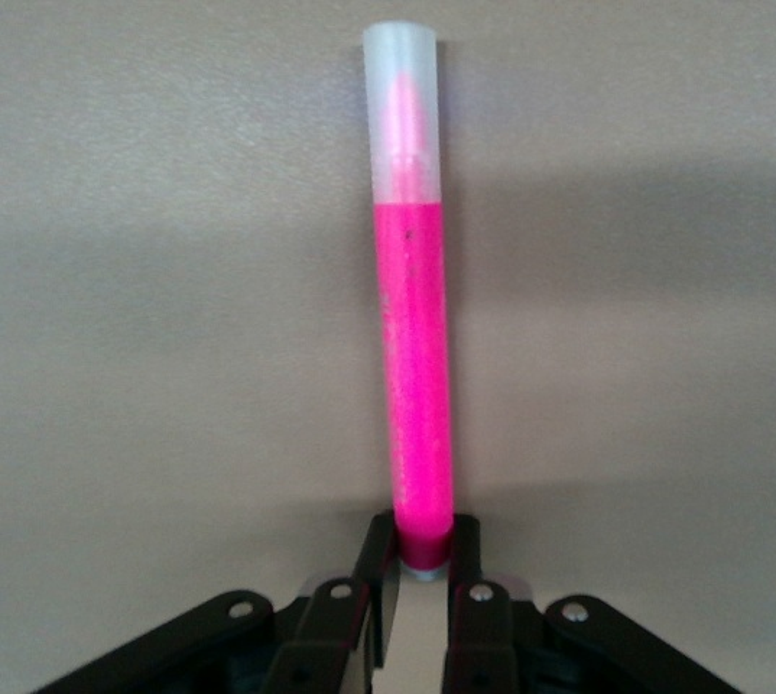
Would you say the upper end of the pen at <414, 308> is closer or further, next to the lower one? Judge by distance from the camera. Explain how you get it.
Ends: upper <397, 22>; lower <431, 574>
Axis, lower to upper (right, down, forward): (-0.07, -0.97, -0.25)
Result: closer
